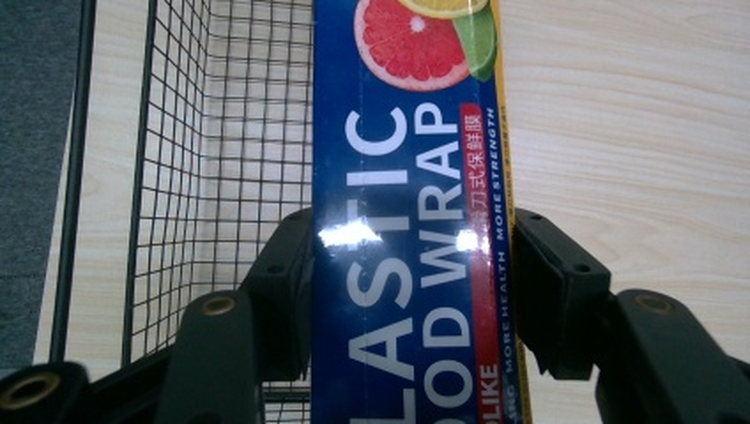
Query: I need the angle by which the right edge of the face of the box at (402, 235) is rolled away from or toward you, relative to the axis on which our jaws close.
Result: 0 deg
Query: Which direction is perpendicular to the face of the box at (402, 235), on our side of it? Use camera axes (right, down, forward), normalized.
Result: [0.00, -0.13, -0.99]
